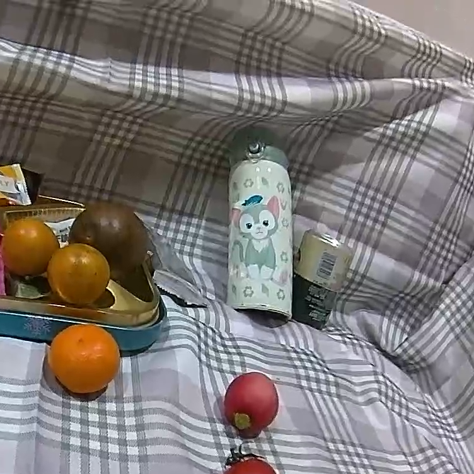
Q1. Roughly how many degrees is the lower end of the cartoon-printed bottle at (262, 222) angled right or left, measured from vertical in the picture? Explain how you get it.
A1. Ends: lower (259, 316); upper (258, 129)
Result: 0°

